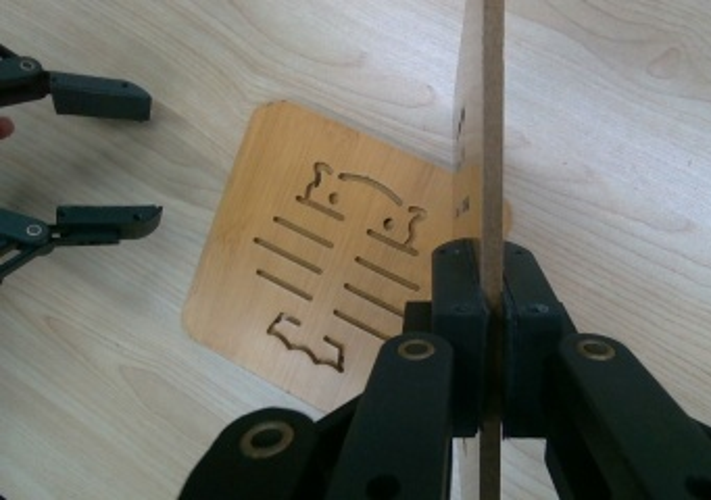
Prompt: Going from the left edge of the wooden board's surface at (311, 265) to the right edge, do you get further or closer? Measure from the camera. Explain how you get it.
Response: Normal (right, down, forward): [-0.37, 0.07, -0.93]
Result: closer

